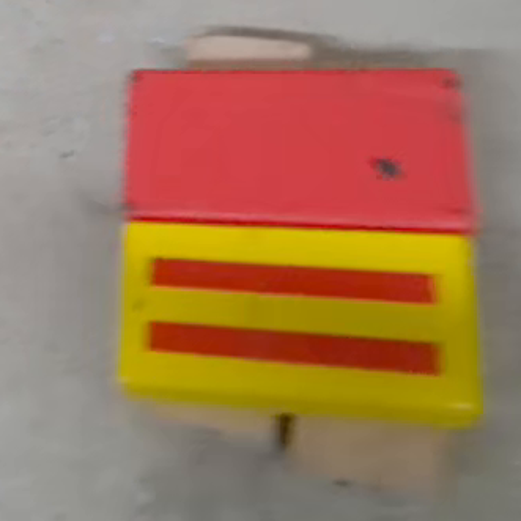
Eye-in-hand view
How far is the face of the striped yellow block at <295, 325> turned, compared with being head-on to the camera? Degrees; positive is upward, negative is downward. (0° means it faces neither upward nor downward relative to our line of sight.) 14
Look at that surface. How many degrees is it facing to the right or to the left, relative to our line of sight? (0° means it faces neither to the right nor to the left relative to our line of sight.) 1 degree right
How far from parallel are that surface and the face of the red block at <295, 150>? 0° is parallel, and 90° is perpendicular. 1 degree
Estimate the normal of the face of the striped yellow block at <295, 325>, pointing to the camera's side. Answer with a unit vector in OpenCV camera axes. [0.00, -0.28, -0.96]
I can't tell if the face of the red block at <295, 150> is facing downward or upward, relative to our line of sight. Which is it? up
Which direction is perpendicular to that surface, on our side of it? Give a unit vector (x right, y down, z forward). [-0.01, -0.31, -0.95]
